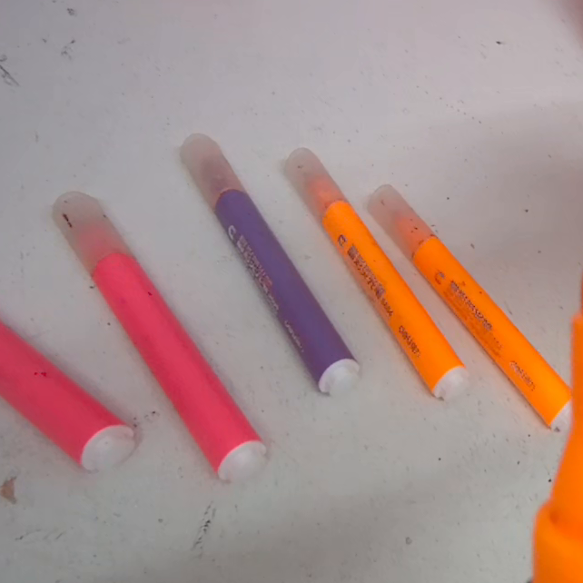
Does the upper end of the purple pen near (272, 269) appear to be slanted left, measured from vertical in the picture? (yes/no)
yes
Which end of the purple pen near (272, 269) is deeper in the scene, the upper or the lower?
the upper end
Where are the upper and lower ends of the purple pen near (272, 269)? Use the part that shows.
(189, 136) and (346, 388)
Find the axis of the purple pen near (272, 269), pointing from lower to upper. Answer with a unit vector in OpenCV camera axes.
(-0.41, -0.68, 0.61)
